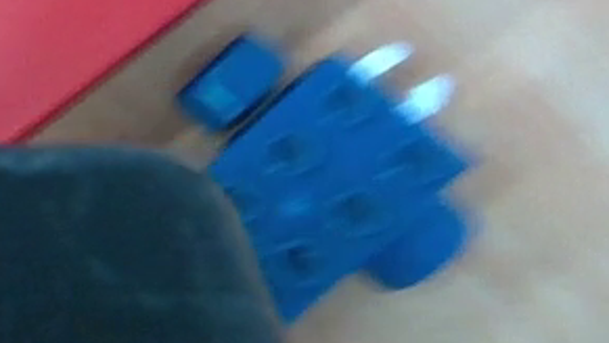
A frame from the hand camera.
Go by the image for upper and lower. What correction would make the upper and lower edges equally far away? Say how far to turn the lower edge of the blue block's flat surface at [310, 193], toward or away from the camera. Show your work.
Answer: Normal (right, down, forward): [0.24, 0.01, -0.97]
Result: Turn it toward the camera by 2°
